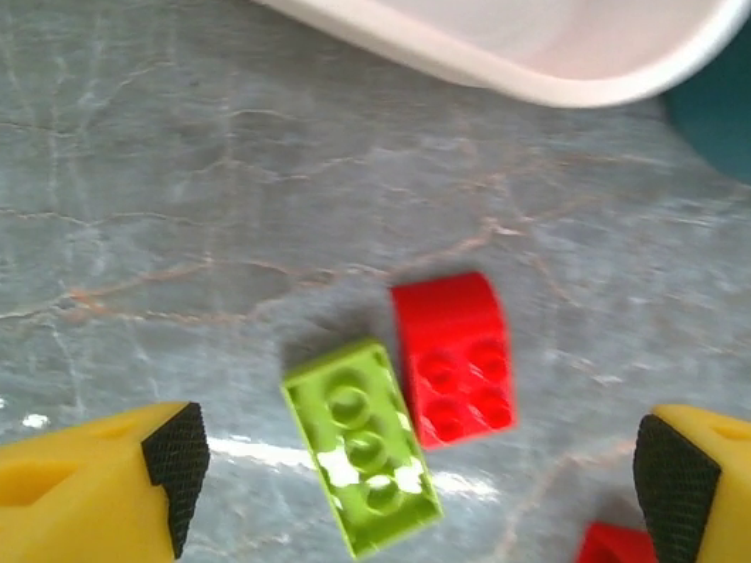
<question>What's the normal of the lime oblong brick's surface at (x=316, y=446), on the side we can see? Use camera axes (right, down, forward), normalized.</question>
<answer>x=0.15, y=0.23, z=-0.96</answer>
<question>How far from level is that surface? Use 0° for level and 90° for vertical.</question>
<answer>3°</answer>
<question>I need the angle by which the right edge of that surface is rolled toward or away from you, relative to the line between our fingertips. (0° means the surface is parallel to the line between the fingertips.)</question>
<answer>Away by 14°</answer>
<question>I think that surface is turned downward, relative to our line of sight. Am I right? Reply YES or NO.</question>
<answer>YES</answer>
